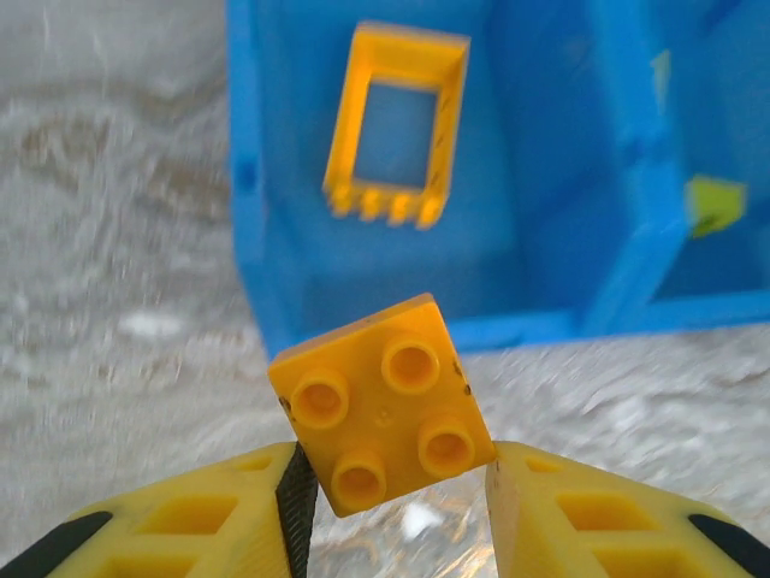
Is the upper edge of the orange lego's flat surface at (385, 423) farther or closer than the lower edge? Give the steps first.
Normal (right, down, forward): (-0.01, 0.12, -0.99)
Result: closer
